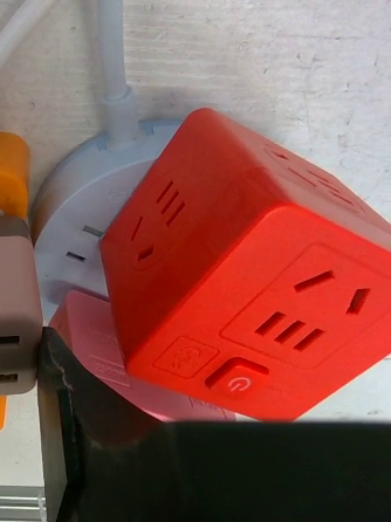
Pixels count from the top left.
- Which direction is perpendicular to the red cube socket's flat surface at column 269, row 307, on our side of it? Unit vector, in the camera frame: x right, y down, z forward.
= [0.26, 0.58, -0.77]
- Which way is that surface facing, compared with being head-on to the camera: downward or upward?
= Downward.
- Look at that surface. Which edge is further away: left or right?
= The right edge.
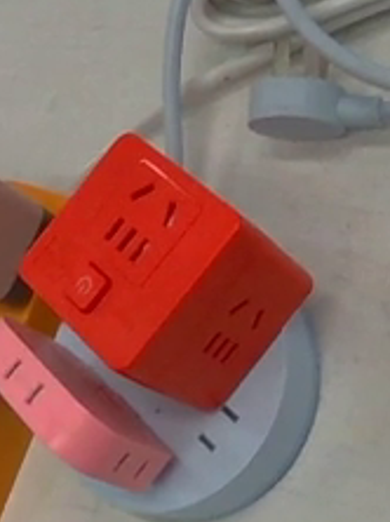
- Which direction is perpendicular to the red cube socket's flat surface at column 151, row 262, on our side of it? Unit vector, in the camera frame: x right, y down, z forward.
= [-0.46, -0.34, -0.82]
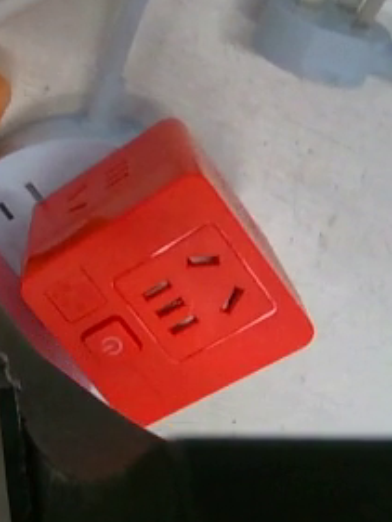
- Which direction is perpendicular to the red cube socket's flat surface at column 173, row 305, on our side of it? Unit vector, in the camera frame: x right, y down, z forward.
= [0.12, 0.40, -0.91]
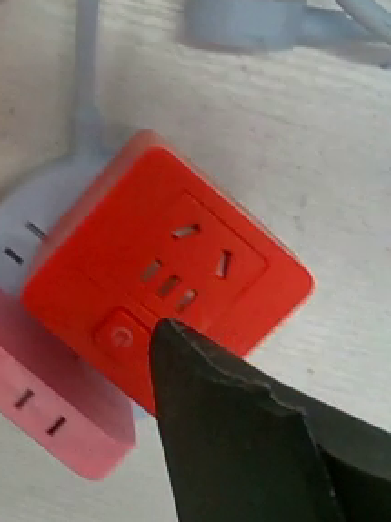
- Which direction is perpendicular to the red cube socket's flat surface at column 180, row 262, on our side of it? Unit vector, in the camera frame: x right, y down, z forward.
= [0.11, 0.24, -0.96]
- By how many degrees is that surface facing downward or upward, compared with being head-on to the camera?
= 14 degrees downward.
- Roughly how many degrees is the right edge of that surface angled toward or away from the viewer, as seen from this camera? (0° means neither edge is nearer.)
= 6 degrees away from the viewer.
